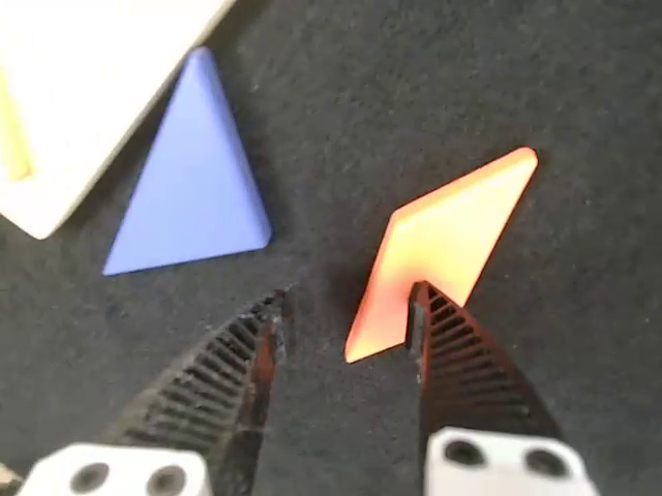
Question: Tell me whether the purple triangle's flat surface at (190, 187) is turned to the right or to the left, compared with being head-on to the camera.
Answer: left

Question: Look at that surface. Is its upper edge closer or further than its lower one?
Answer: closer

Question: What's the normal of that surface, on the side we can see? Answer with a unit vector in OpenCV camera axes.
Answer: x=-0.10, y=0.47, z=-0.88

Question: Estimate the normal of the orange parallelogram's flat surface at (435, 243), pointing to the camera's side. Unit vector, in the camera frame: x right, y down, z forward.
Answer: x=-0.01, y=0.53, z=-0.85

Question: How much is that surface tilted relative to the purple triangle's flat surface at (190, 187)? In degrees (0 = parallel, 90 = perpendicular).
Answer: 6°

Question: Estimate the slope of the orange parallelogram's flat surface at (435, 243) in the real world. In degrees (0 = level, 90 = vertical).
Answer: 4°

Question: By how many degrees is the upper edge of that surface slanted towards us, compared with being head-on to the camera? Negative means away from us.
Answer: 32

